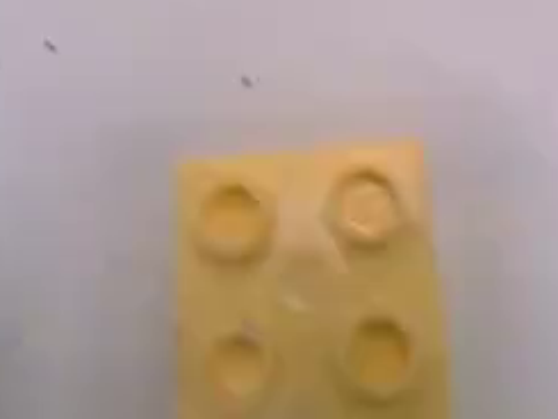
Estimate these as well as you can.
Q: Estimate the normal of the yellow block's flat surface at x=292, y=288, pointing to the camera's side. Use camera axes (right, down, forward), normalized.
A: [-0.08, -0.10, -0.99]
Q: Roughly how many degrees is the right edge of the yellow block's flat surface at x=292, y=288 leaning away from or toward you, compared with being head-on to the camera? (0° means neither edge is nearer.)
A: Toward by 4 deg
